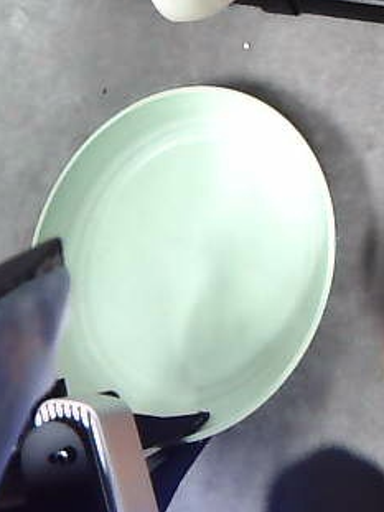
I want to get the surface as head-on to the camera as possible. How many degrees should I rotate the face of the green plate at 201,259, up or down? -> turn it 5 deg down
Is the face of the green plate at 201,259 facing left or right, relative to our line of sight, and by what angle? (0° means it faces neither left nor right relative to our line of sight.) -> 30 deg left
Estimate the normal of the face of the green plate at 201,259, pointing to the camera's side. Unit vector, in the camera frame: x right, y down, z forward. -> (-0.51, -0.08, -0.85)
